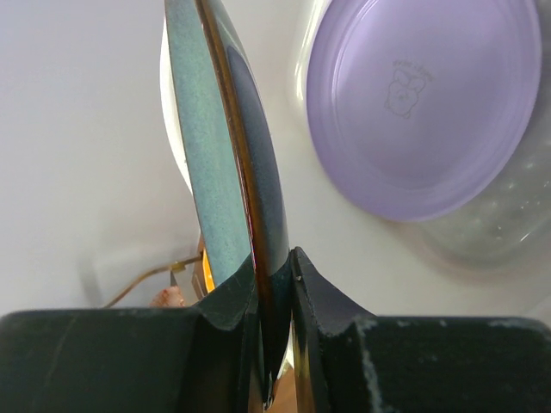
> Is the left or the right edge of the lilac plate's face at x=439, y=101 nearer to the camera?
the right edge
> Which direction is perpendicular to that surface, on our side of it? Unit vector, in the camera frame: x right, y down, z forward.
x=-0.79, y=0.24, z=-0.56
